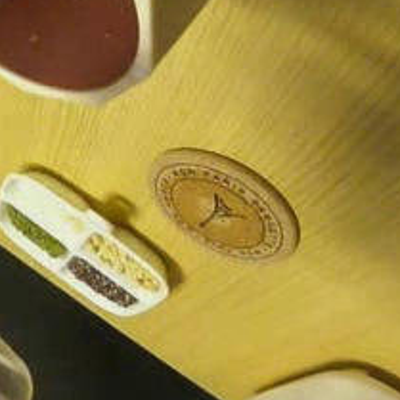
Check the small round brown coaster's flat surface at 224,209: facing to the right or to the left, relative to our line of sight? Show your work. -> Normal (right, down, forward): x=-0.45, y=0.74, z=-0.51
Result: to the left
